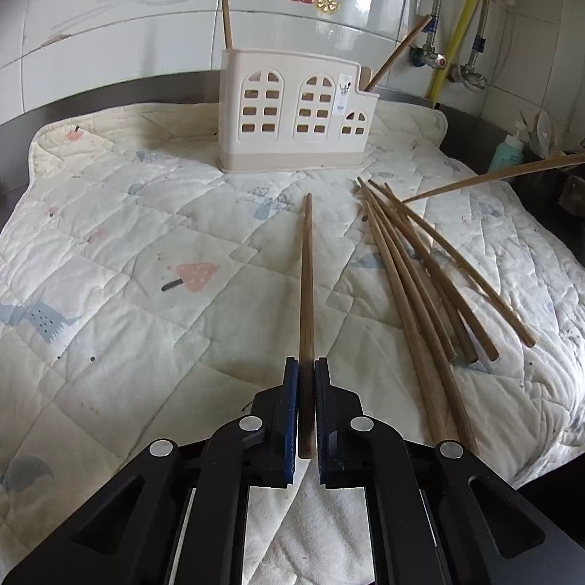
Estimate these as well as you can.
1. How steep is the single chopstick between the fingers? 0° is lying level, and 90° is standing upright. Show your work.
Ends: lower column 306, row 458; upper column 307, row 193
Axis, upper to lower (right, down, forward): x=-0.04, y=0.64, z=-0.76
Up: x=0.10, y=-0.69, z=-0.71
Result: 5°
